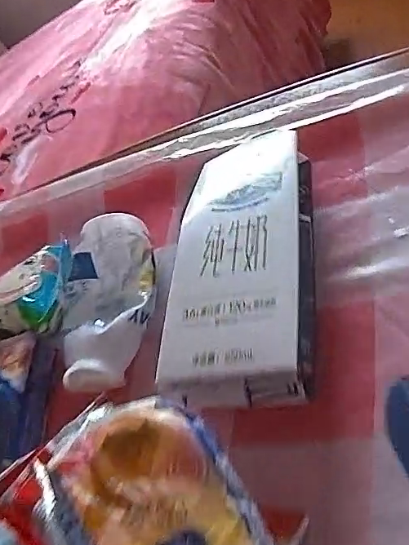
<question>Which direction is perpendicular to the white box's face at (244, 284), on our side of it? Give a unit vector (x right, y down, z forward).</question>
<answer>[-0.38, -0.59, -0.71]</answer>
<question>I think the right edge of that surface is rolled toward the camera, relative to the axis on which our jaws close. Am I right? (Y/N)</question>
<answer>Y</answer>
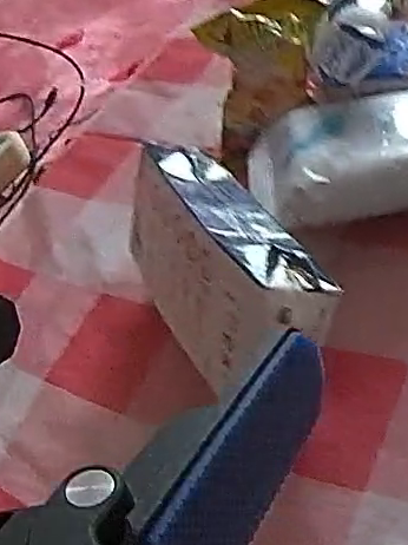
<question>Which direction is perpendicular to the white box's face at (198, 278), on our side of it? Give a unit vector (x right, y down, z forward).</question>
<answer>[-0.91, 0.05, -0.40]</answer>
